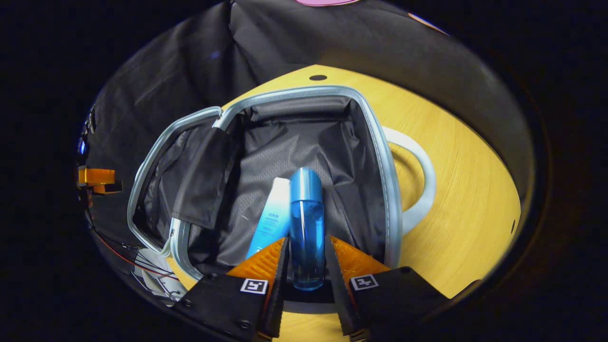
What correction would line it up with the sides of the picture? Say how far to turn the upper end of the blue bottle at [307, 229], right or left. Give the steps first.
Ends: upper [305, 167]; lower [309, 291]
Result: turn it 2° right
